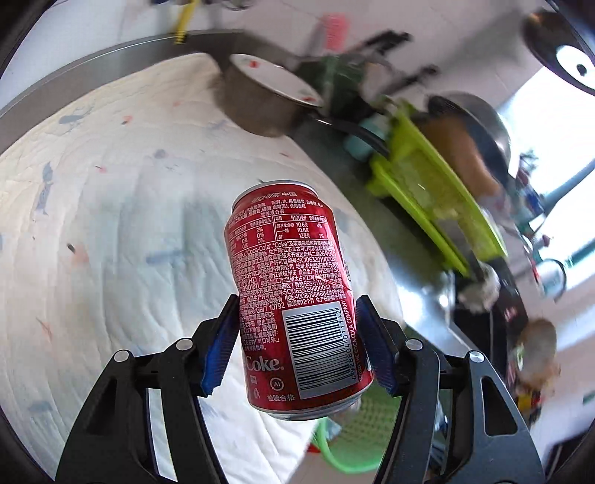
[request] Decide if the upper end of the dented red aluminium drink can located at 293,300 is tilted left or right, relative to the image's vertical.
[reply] Left.
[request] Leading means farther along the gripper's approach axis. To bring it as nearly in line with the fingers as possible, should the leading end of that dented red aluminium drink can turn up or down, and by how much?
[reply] Turn it 49° down.
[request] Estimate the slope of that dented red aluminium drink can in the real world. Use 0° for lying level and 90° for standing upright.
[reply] 0°.
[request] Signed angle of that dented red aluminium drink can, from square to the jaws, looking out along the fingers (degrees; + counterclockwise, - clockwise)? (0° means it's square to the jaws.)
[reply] 12
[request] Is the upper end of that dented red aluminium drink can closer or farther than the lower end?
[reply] Farther.
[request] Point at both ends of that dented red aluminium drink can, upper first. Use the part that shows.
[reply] 275,180 and 314,418
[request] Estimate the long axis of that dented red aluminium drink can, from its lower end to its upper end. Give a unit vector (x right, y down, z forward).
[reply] (-0.16, -0.90, 0.42)
